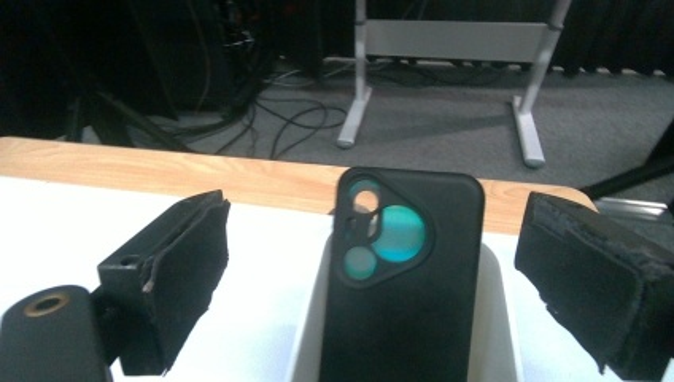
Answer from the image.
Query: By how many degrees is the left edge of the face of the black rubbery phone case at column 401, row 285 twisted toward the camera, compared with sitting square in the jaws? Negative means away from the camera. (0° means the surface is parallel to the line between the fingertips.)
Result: -12
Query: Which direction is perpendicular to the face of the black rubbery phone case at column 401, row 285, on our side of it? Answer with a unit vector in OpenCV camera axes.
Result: (-0.20, -0.03, -0.98)
